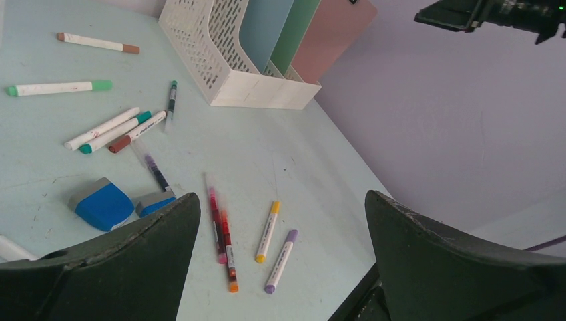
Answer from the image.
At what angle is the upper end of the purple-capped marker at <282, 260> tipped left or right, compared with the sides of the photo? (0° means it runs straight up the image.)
Right by 22 degrees
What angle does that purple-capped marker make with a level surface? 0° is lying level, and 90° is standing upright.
1 degree
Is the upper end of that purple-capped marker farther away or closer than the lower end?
Farther away
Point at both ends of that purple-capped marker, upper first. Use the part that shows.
<295, 229> and <268, 293>
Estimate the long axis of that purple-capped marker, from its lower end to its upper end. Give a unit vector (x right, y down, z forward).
(0.30, -0.44, 0.85)
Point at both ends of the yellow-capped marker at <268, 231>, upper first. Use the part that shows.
<277, 200> and <258, 263>
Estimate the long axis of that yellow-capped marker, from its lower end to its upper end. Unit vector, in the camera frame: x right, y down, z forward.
(0.18, -0.54, 0.82)
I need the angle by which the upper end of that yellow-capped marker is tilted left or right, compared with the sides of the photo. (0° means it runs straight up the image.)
Right by 17 degrees
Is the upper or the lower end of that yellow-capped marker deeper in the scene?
Upper
